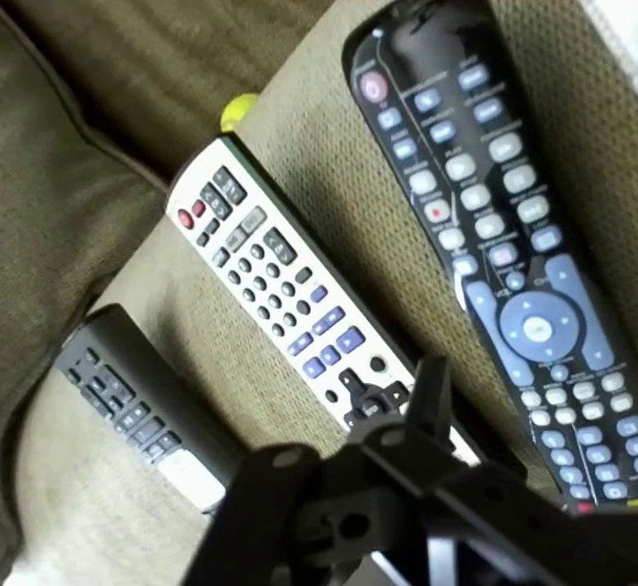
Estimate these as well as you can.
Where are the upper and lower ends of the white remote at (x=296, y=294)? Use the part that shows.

(x=189, y=154) and (x=392, y=421)

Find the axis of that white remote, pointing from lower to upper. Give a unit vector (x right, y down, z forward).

[-0.58, -0.81, 0.04]

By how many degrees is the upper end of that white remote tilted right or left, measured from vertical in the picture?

37° left

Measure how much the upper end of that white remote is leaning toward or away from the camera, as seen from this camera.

3° away from the camera

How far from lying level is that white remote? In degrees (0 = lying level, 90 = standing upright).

1°

